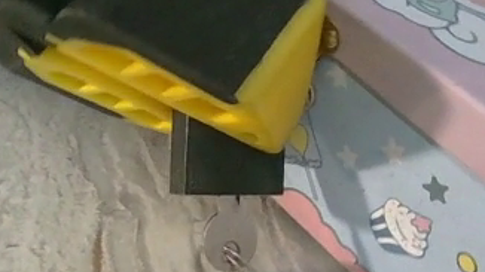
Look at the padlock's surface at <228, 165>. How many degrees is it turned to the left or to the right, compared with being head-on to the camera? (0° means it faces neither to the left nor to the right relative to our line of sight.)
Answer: 30 deg to the right
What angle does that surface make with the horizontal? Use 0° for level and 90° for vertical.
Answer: 46 deg
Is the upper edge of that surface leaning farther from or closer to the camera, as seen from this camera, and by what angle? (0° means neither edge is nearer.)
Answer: 6 deg closer to the camera
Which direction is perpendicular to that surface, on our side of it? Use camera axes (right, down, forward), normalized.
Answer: (0.52, 0.04, -0.85)
